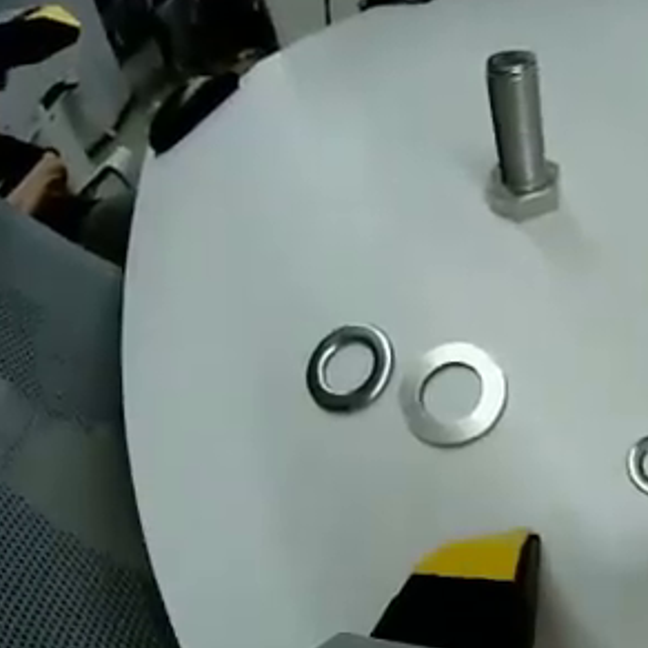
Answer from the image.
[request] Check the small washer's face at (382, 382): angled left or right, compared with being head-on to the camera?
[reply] left
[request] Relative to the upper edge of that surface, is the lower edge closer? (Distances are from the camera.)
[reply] yes
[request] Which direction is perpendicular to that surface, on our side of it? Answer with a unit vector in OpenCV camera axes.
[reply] (-0.44, -0.57, -0.69)
